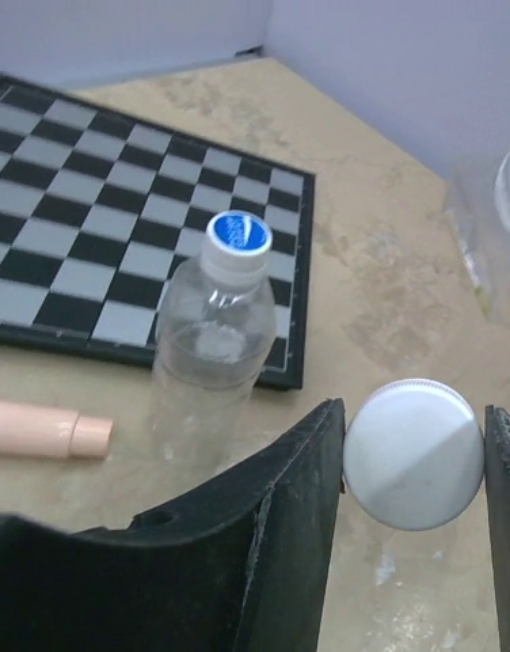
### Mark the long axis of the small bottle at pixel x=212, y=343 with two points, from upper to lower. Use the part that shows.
x=244, y=213 and x=179, y=480

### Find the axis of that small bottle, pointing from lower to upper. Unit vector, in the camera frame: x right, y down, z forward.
(0.20, -0.67, -0.72)

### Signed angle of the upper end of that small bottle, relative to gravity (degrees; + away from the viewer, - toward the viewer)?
2

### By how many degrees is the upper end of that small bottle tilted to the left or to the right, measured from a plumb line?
0°.

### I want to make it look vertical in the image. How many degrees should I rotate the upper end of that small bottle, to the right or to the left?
Turn it 14° to the left.

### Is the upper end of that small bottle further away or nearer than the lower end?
Nearer.

